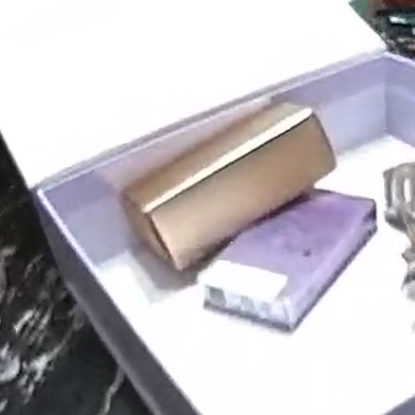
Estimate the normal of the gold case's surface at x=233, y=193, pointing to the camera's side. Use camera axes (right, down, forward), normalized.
(0.35, 0.15, -0.92)

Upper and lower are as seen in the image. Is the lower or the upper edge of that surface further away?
the lower edge

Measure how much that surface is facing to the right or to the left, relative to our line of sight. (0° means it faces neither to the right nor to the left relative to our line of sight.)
23° to the right

